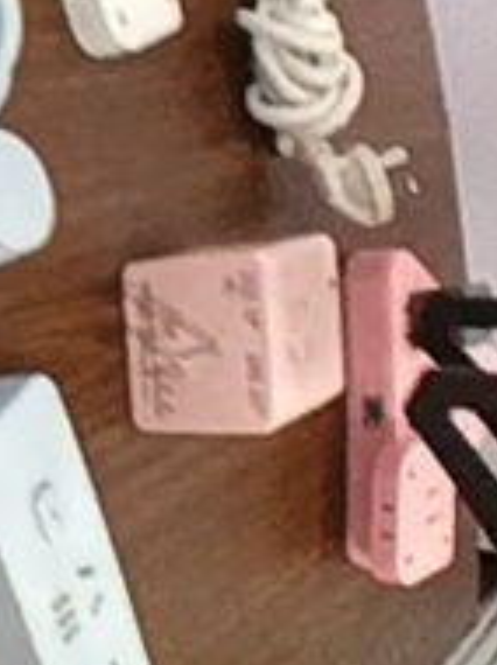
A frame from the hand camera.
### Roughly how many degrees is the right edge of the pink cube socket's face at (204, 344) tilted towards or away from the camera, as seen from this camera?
towards by 32 degrees

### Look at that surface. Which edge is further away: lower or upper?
lower

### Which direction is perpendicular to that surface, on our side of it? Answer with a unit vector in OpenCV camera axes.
[-0.49, 0.16, -0.86]

